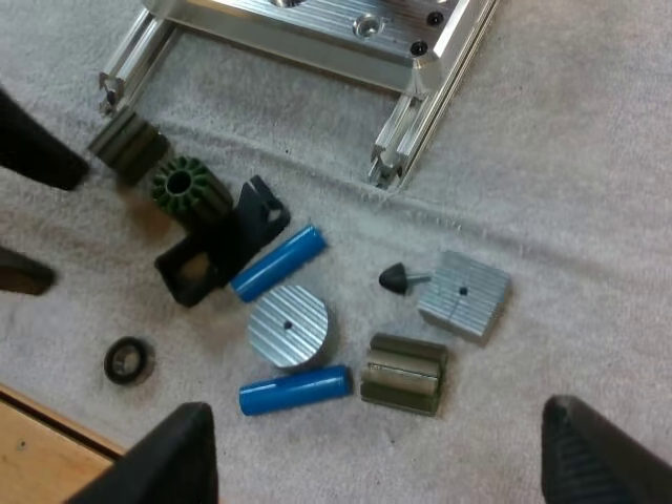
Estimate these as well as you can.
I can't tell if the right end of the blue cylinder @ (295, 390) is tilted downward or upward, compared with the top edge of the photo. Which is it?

up

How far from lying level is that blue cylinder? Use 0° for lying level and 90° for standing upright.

1 degree

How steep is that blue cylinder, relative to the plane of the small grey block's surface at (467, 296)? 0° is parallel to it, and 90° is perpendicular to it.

2 degrees

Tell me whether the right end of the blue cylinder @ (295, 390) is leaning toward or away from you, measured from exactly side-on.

toward

